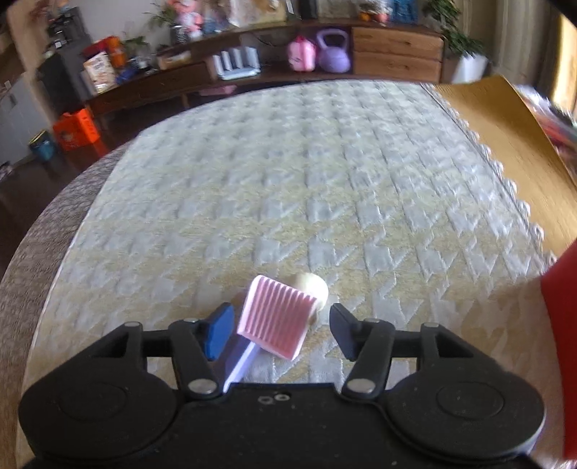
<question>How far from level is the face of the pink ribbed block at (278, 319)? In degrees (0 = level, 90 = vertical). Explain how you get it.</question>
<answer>Normal (right, down, forward): [-0.13, -0.11, -0.99]
Up: [-0.12, -0.62, -0.78]
Result: 32°</answer>
